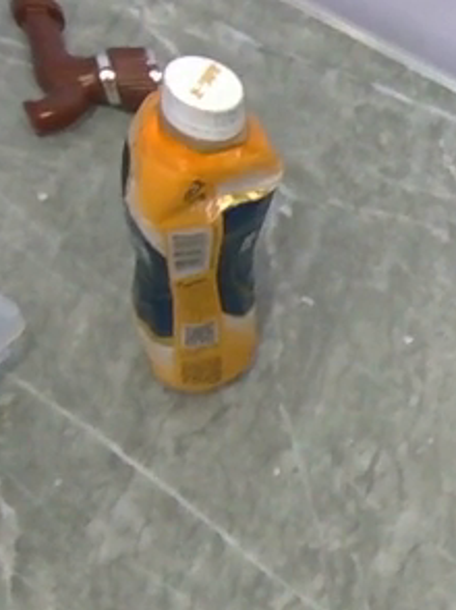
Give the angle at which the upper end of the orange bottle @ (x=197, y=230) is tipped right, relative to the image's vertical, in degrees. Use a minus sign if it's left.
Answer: 1
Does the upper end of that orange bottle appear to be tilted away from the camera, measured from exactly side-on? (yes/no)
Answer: No.
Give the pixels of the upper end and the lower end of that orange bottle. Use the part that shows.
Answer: (x=201, y=58) and (x=193, y=390)
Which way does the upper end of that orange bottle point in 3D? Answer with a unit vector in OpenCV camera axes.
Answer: x=0.07, y=-0.66, z=-0.75
